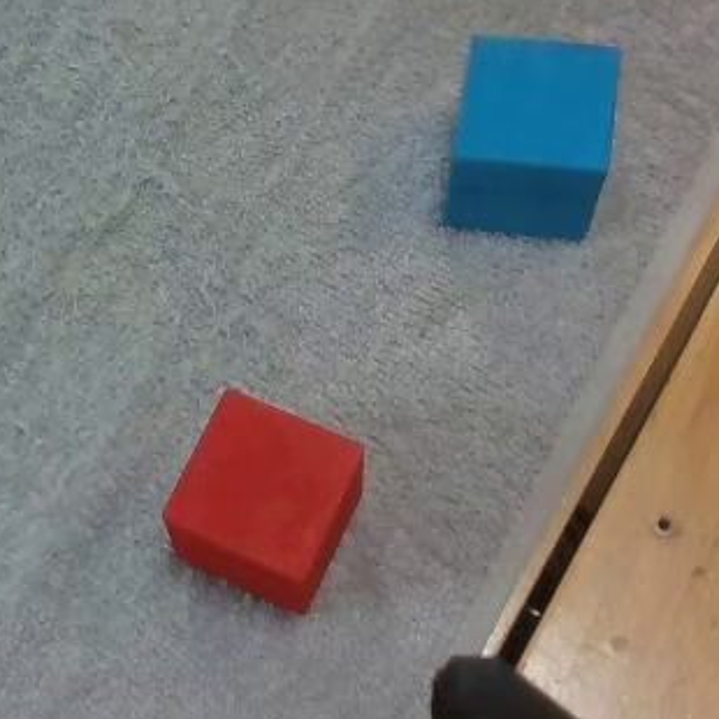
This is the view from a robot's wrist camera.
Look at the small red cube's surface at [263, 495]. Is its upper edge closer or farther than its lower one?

farther

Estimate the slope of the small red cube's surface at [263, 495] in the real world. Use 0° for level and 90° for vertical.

2°

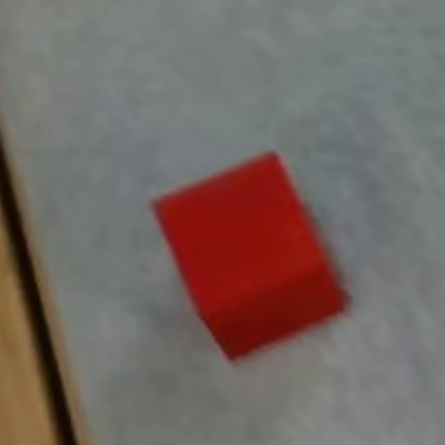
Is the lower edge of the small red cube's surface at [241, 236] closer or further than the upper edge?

closer

